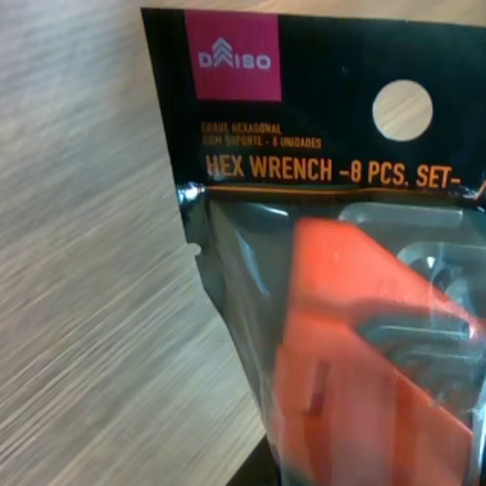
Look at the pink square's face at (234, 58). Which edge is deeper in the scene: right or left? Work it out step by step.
Normal (right, down, forward): [-0.16, 0.32, -0.93]
Result: The left edge
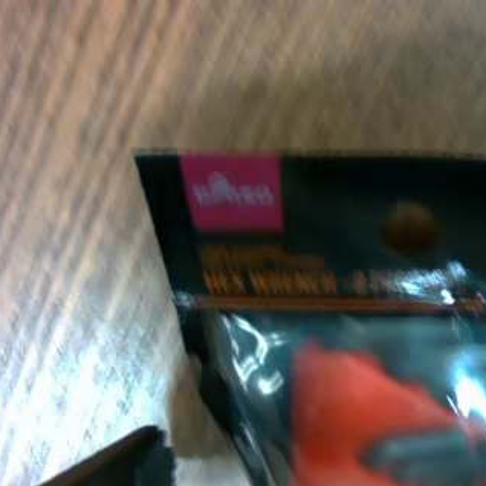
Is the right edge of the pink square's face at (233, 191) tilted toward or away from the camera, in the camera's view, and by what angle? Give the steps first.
Normal (right, down, forward): [-0.09, 0.57, -0.82]
Result: Toward the camera by 7°
